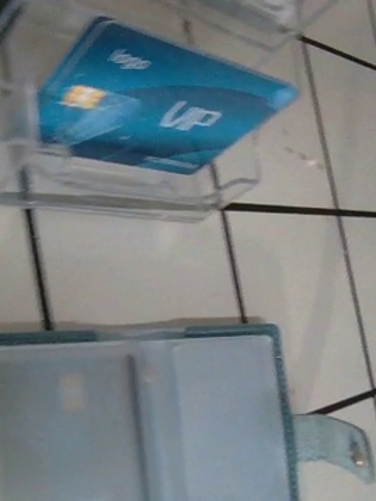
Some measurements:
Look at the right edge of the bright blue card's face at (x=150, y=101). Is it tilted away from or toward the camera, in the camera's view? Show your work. Normal (right, down, forward): (0.27, 0.91, -0.32)
Result: Away from the camera
